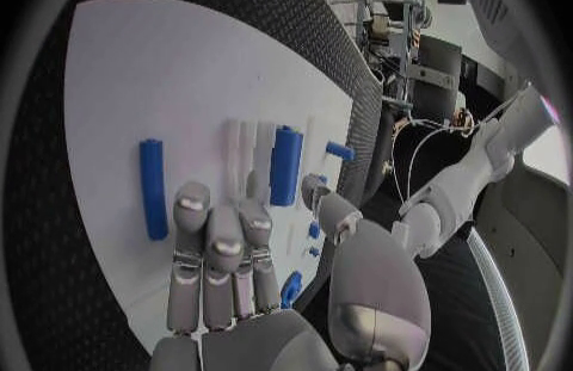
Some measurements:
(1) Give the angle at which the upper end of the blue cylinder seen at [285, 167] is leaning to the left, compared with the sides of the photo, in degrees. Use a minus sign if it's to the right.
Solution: -8
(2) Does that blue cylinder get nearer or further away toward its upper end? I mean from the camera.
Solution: nearer
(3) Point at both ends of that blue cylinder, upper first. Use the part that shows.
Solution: [290, 127] and [279, 206]
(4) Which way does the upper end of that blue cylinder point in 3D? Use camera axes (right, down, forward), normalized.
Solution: (0.16, -0.93, -0.33)
